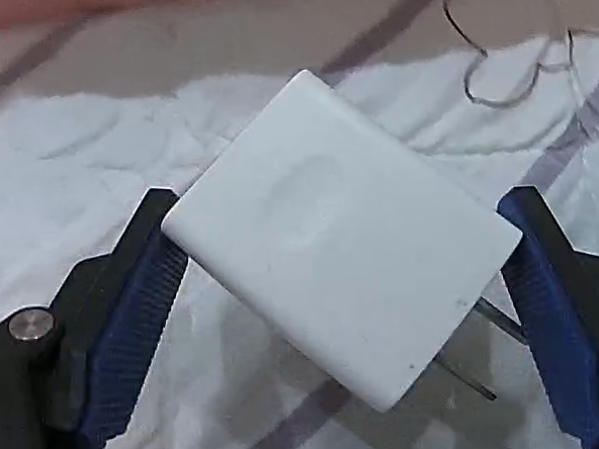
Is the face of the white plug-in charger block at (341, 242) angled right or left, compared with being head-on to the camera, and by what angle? 0 degrees.
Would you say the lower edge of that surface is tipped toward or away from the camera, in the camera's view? Toward the camera.
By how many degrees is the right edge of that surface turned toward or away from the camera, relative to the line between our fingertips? Toward the camera by 2 degrees.
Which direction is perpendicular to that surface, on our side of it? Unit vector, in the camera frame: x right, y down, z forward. x=-0.07, y=-0.18, z=-0.98
